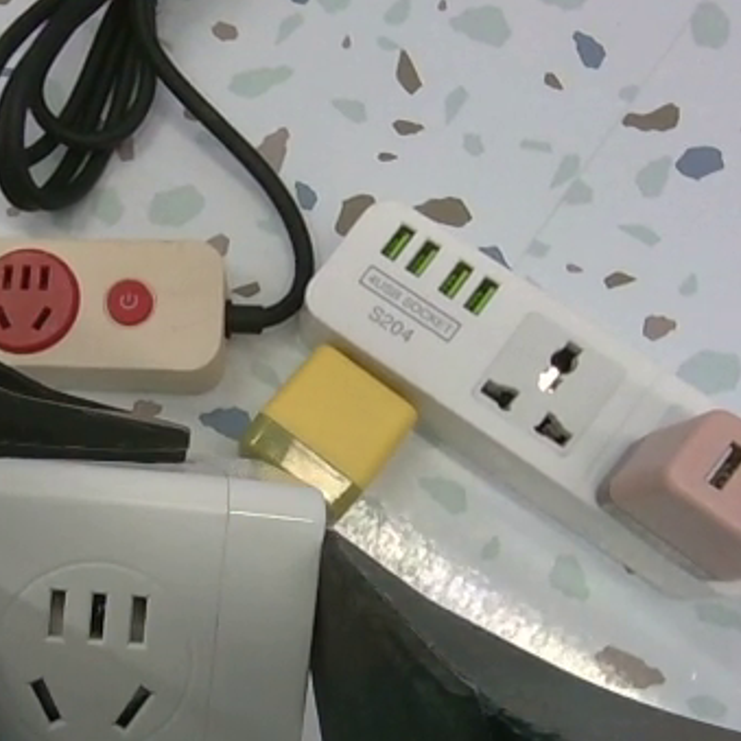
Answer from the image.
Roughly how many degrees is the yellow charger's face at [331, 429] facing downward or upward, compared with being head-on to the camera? Upward by 14°
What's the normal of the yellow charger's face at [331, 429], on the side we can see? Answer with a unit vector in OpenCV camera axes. [0.14, -0.31, -0.94]
